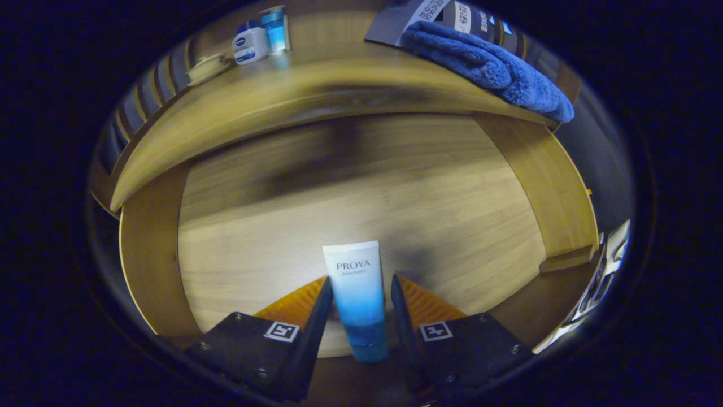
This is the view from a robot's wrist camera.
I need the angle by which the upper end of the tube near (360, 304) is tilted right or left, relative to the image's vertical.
8 degrees left
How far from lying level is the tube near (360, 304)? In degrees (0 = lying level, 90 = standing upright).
10 degrees
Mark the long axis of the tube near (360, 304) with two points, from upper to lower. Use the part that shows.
(352, 243) and (369, 362)
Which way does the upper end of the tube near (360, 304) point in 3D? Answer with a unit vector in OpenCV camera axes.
[-0.09, -0.98, 0.17]
